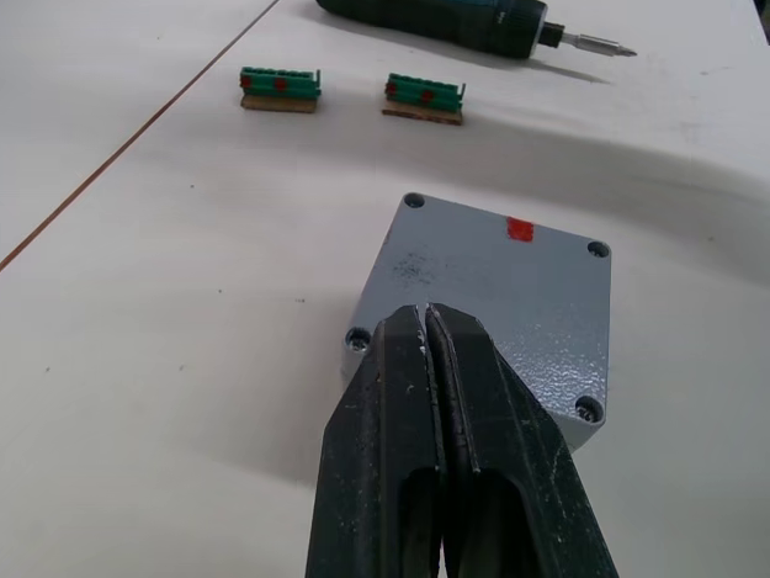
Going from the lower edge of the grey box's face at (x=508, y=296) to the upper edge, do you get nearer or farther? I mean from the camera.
Farther.
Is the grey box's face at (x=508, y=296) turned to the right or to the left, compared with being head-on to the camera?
Right.
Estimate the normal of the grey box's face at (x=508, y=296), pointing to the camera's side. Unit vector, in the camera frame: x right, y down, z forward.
[0.09, -0.60, -0.80]
